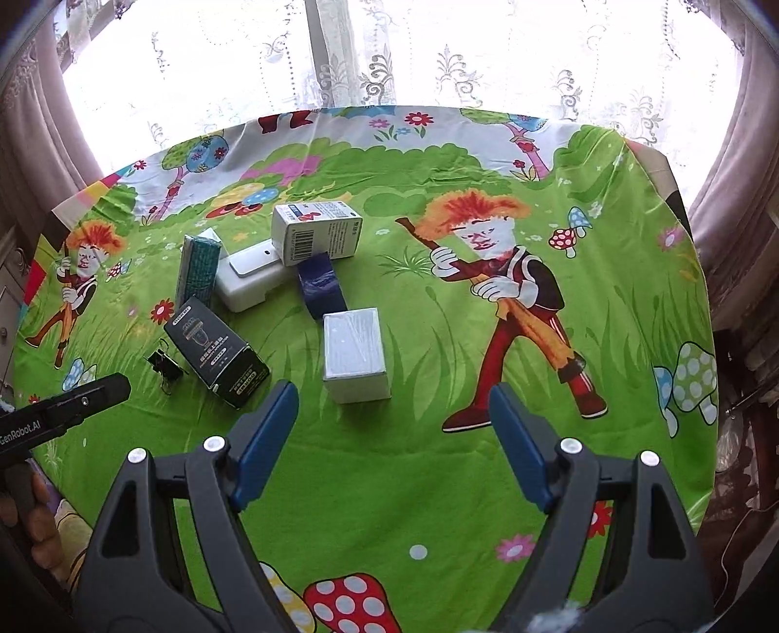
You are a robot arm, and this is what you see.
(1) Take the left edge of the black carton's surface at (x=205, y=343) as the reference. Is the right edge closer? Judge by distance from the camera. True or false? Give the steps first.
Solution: Normal (right, down, forward): (-0.08, -0.57, -0.82)
Result: True
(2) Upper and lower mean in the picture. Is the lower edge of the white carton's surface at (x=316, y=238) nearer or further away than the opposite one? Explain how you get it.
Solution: Normal (right, down, forward): (0.57, 0.61, -0.55)
Result: Further away
